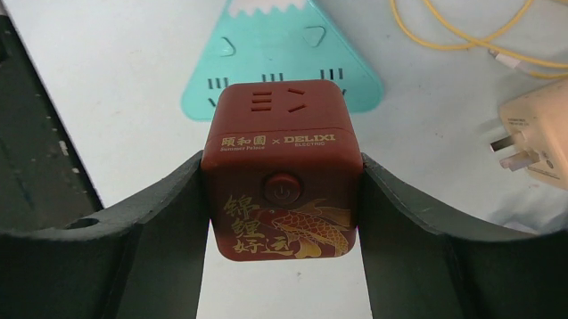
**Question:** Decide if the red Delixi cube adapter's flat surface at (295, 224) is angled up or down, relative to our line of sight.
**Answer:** Down.

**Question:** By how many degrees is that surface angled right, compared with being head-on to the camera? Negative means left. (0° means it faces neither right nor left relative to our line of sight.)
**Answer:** 2

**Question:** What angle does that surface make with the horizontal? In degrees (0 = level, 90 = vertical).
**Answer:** 29 degrees.

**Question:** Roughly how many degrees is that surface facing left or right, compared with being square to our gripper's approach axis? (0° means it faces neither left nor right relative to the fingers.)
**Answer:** Right by 1 degree.

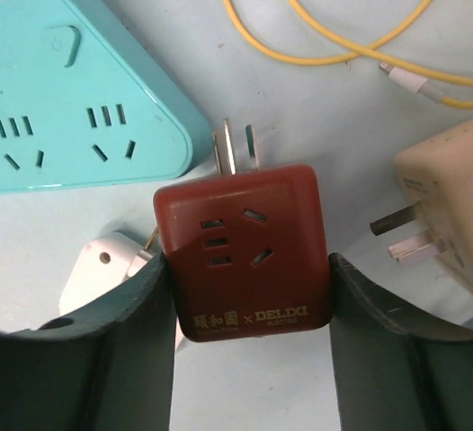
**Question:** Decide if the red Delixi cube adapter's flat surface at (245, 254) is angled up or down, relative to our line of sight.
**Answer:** Down.

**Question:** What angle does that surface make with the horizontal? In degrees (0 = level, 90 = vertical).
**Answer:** 4 degrees.

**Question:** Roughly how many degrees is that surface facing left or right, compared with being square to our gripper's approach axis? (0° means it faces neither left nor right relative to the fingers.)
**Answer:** Left by 4 degrees.

